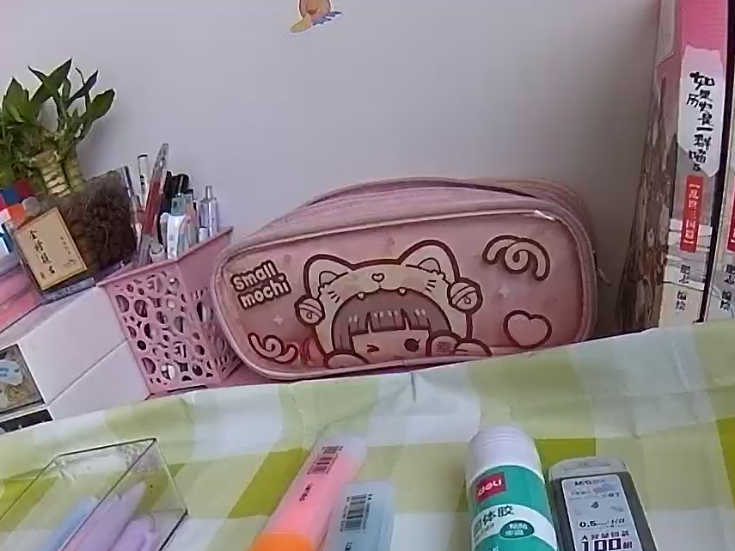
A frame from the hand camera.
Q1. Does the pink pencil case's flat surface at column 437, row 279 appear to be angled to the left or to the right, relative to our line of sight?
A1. left

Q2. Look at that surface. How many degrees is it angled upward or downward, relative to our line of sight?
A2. down by 15°

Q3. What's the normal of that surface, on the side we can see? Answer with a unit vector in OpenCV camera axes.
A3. x=-0.23, y=0.25, z=-0.94

